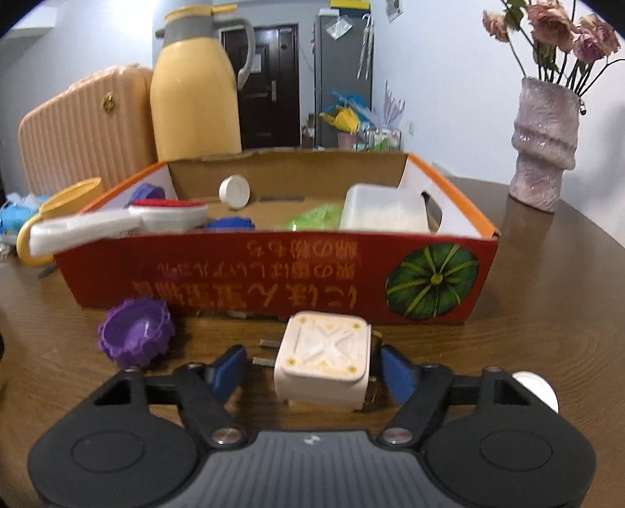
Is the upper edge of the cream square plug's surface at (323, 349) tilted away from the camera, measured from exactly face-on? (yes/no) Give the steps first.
Normal (right, down, forward): [-0.02, -0.84, -0.54]
Result: Yes.
